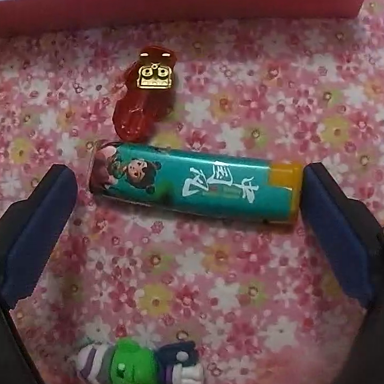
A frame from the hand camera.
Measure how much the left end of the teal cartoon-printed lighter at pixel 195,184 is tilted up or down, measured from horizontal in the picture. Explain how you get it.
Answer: Ends: left 91,164; right 300,196
Result: Up by 9°
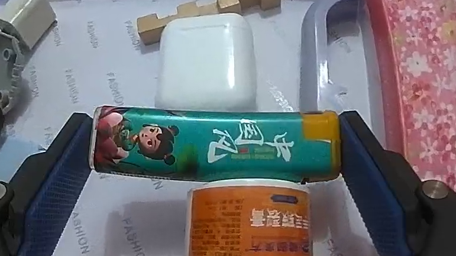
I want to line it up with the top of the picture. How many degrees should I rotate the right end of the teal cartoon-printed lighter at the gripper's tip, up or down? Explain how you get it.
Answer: Ends: right 342,146; left 91,137
Result: Turn it up by 2°
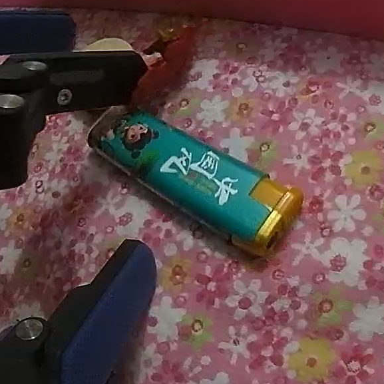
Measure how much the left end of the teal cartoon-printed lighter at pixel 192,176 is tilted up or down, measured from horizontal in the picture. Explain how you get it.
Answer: Ends: left 100,114; right 287,234
Result: Up by 33°
